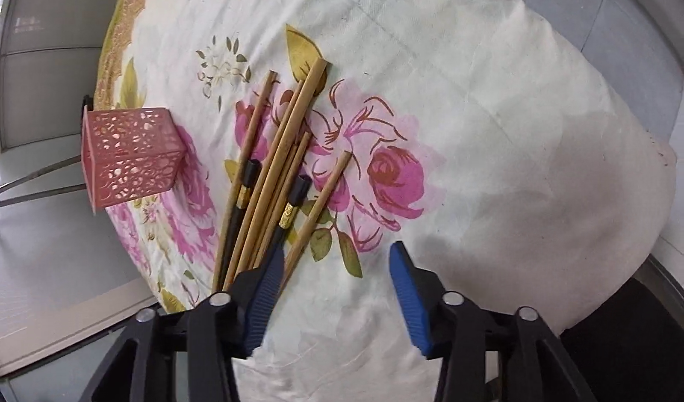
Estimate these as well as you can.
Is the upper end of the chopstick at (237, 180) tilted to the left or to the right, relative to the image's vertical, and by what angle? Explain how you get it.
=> Ends: upper (273, 71); lower (213, 292)
Result: 15 deg right
